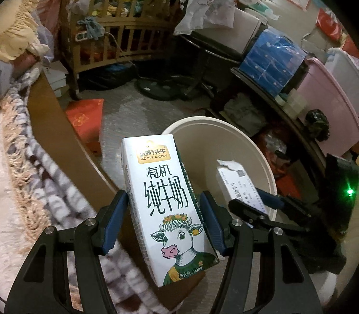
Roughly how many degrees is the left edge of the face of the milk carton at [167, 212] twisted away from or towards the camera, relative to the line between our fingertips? Towards by 9°
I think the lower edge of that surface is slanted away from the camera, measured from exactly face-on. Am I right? No
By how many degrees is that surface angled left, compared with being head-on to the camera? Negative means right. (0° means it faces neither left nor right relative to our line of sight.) -11
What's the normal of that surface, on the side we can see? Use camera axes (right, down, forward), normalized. [0.25, -0.51, -0.82]
